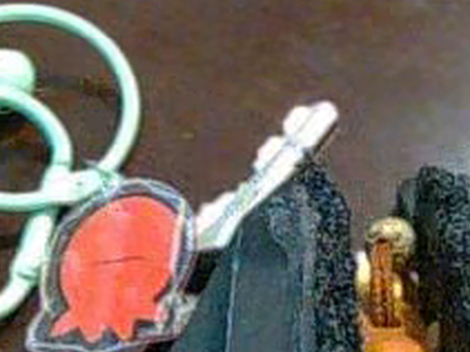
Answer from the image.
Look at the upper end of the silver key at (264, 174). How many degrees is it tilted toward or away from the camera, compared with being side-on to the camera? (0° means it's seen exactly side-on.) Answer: 31° away
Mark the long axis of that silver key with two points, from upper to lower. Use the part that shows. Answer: (331, 104) and (196, 245)
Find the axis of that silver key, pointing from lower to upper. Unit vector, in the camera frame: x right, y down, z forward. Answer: [0.61, -0.62, 0.50]
